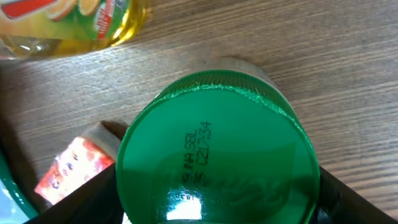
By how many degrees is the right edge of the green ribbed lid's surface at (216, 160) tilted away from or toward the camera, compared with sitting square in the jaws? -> Toward the camera by 2°.
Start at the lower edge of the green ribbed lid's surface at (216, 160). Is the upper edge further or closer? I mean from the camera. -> Closer.
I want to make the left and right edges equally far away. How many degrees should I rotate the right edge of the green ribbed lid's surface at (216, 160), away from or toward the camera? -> Turn it away from the camera by 3°.
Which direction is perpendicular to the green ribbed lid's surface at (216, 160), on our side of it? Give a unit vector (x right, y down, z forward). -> (-0.10, 0.30, -0.95)
